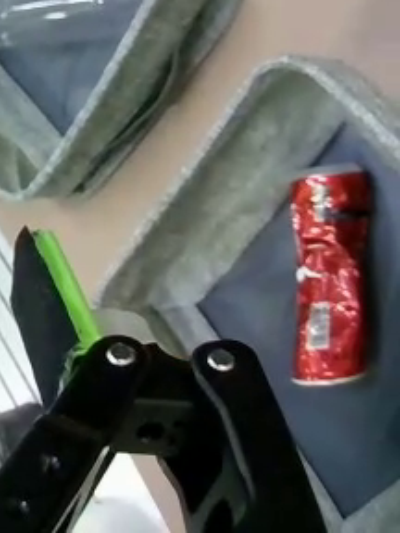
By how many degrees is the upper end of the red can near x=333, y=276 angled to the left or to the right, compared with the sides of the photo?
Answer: 0°
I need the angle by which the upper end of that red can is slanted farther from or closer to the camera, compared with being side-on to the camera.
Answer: farther by 1°
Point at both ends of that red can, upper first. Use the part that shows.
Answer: x=329, y=167 and x=328, y=384
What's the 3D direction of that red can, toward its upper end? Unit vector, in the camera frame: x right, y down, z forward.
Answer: [-0.02, -1.00, 0.04]
